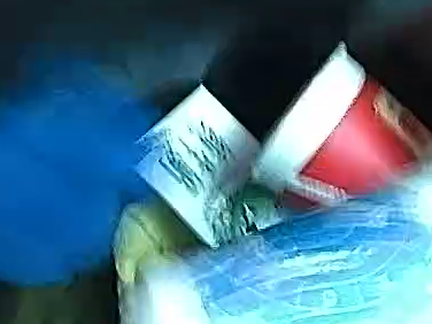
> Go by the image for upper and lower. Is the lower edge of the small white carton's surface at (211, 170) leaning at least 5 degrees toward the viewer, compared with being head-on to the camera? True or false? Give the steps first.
Normal (right, down, forward): [-0.12, -0.32, -0.94]
Result: True
